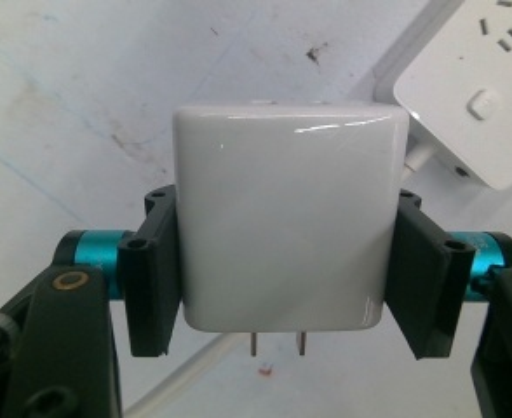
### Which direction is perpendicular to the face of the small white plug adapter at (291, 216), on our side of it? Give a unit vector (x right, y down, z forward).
(0.03, 0.30, -0.95)

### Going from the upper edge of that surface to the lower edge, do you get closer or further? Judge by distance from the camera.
further

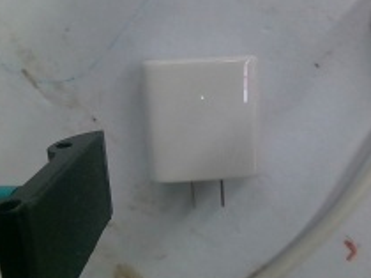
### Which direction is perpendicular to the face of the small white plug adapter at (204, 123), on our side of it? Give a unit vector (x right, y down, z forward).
(-0.06, 0.13, -0.99)

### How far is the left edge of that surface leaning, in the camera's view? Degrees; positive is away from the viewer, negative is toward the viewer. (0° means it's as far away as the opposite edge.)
1

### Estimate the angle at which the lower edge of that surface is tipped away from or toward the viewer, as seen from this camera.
away from the viewer by 5 deg

